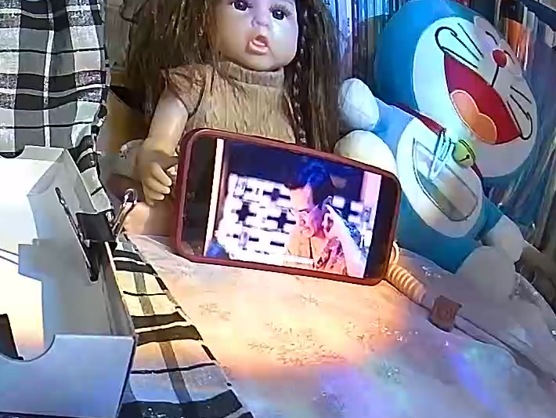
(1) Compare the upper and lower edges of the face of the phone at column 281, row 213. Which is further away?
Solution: lower
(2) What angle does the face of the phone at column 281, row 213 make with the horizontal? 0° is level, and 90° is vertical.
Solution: 79°
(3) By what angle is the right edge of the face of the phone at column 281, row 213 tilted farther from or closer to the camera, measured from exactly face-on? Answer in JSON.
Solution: {"direction": "farther", "degrees": 29}
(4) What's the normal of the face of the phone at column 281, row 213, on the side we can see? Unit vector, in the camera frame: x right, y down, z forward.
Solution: (0.47, 0.18, -0.87)
